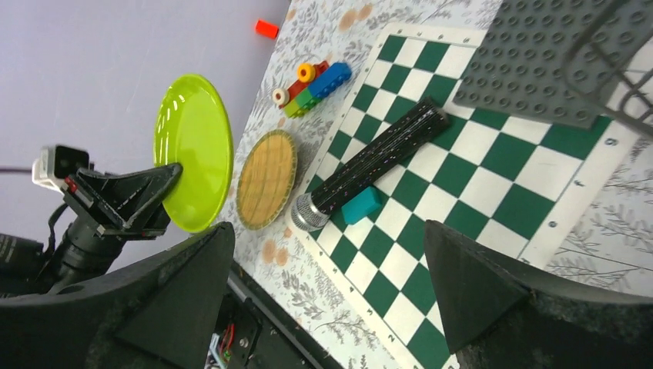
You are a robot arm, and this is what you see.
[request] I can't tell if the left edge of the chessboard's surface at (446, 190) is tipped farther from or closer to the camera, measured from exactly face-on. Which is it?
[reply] farther from the camera
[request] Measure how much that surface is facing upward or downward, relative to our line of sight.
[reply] 17° upward
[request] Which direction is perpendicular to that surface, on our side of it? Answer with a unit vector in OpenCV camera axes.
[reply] (-0.73, -0.27, -0.63)
